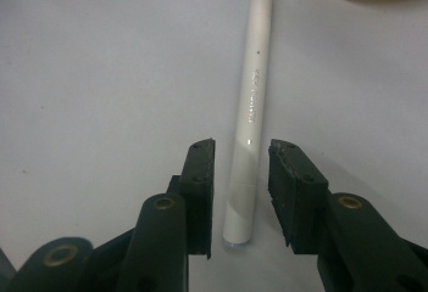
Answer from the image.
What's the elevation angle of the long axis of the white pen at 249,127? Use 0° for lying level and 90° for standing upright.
1 degree.

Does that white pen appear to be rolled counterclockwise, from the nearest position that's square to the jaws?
Nope.

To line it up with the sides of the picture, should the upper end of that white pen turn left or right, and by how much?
Turn it left by 6 degrees.

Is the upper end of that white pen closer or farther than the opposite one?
Farther.

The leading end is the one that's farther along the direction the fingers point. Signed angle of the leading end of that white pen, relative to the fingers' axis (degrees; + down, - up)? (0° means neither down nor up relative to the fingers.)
-61

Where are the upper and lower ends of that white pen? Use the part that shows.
262,0 and 236,245

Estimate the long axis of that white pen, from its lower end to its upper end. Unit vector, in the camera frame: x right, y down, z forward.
x=0.13, y=-0.97, z=0.21

